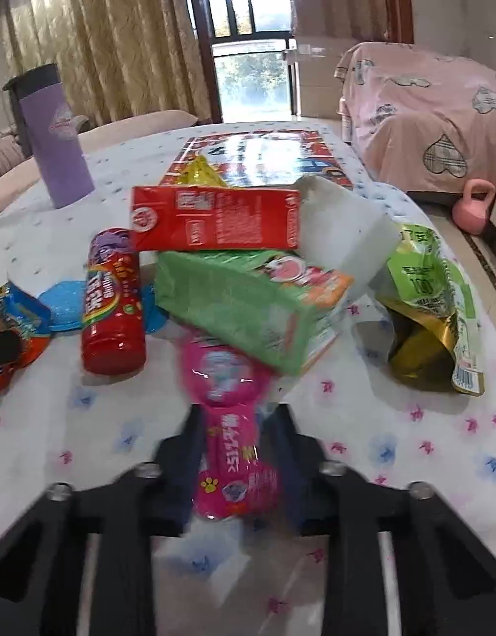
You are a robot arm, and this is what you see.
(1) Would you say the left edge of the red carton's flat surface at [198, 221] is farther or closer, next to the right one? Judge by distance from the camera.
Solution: closer
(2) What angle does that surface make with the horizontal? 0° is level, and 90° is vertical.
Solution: 62°
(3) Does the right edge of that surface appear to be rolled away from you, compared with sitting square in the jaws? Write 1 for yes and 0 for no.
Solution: 1
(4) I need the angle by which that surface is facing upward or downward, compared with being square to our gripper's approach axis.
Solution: 4° down
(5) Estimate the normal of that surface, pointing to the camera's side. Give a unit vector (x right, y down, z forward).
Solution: (0.37, 0.26, -0.89)
